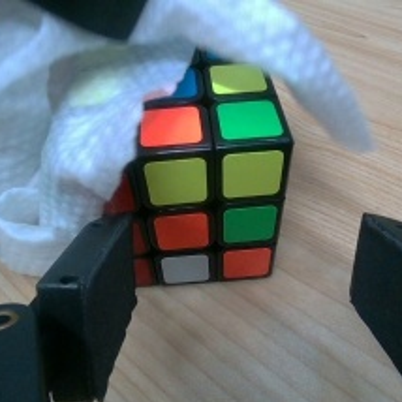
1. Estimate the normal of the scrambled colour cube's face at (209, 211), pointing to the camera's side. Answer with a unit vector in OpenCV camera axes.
[0.05, 0.67, -0.74]
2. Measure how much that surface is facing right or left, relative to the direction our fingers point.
4 deg right
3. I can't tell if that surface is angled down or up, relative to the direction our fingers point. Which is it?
down
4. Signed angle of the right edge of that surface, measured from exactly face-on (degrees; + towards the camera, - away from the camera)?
-5
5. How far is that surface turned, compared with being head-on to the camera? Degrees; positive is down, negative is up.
43
